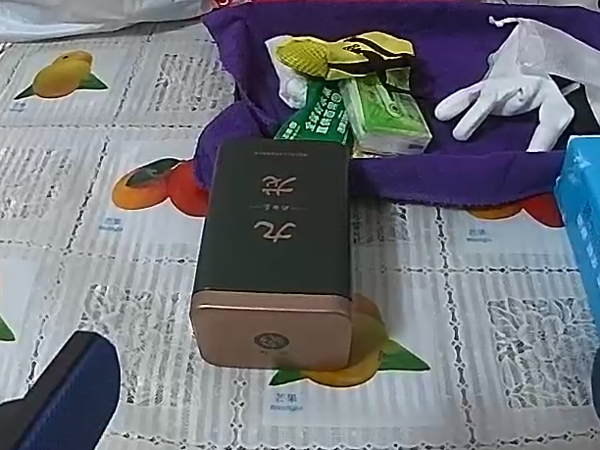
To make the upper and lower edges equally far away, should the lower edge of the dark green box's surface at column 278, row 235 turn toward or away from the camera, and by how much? Turn it 38 degrees away from the camera
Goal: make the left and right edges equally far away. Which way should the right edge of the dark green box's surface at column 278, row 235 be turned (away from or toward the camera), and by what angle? Turn it 2 degrees away from the camera
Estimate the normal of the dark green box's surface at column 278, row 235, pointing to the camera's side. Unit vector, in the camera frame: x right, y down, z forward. (0.00, -0.63, -0.78)
